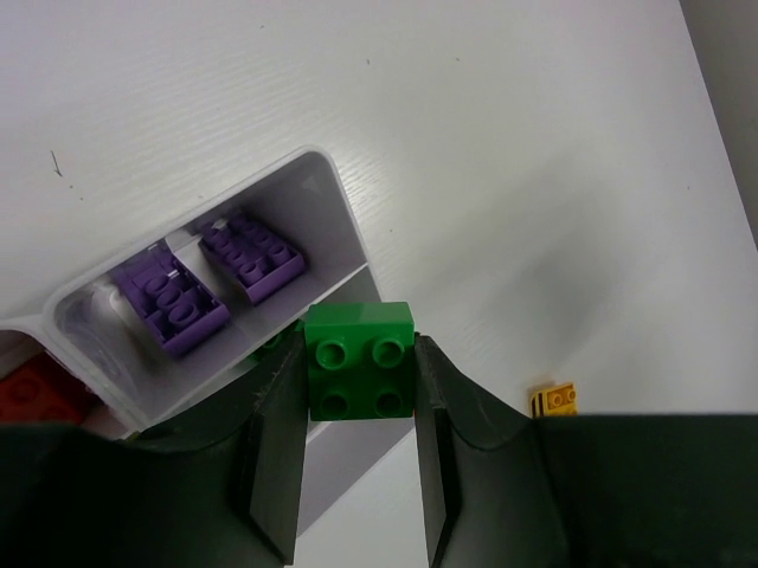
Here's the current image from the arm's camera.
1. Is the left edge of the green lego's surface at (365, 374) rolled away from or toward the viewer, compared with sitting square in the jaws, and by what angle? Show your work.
Normal (right, down, forward): [0.04, 0.23, -0.97]
Line between the fingertips: [1.00, -0.01, -0.01]
Result: 3° toward
